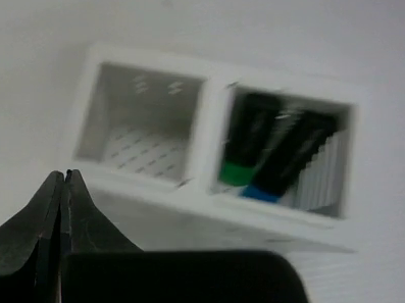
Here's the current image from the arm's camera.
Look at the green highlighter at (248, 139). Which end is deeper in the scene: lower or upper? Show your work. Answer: Ends: lower (231, 185); upper (265, 93)
Axis, upper to lower (right, down, forward): [-0.18, 0.69, 0.70]
Result: lower
